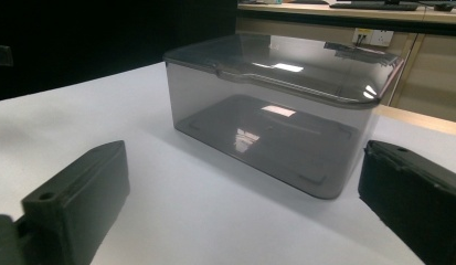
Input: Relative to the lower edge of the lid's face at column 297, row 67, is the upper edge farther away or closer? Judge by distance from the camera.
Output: Farther away.
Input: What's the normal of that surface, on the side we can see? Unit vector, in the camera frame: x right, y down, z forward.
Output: x=-0.01, y=-0.84, z=-0.54
